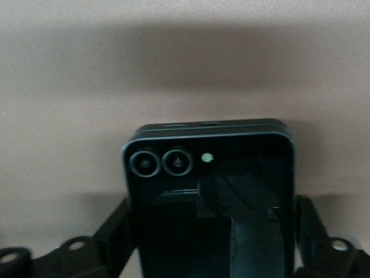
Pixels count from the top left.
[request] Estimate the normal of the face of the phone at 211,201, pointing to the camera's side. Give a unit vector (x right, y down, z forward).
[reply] (-0.15, 0.37, -0.92)
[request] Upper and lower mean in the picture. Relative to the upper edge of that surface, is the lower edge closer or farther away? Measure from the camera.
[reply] Farther away.
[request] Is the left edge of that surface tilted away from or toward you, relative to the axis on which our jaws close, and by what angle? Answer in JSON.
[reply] {"direction": "none", "degrees": 0}
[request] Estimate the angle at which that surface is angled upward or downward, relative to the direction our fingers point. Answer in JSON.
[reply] {"direction": "down", "degrees": 8}
